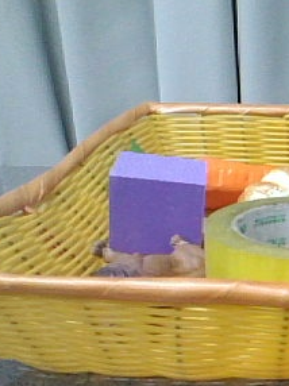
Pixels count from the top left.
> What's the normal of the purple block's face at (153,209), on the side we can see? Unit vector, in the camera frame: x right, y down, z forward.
(-0.17, 0.27, -0.95)
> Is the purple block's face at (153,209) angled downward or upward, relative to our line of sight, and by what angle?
17 degrees downward.
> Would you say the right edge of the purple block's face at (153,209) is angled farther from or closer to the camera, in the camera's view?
Closer to the camera.
